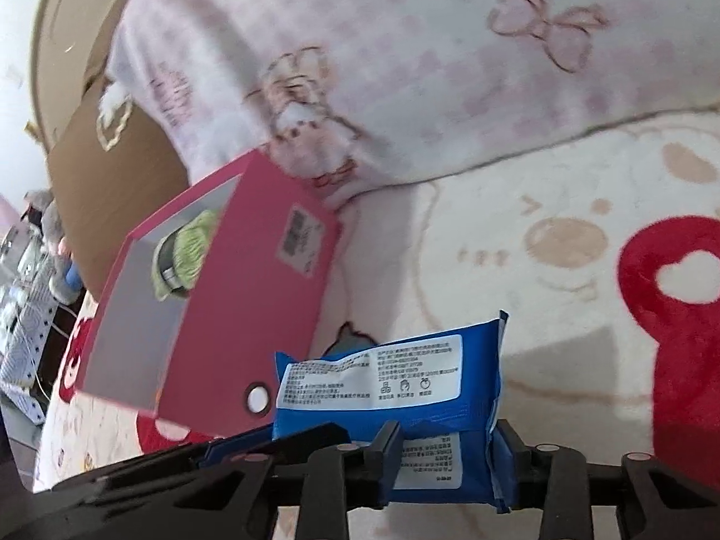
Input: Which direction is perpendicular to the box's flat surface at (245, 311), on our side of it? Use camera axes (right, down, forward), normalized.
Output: [0.77, -0.13, -0.62]
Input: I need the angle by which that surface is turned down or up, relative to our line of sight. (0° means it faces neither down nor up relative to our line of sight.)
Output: 6 degrees up
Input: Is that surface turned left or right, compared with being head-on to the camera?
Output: right
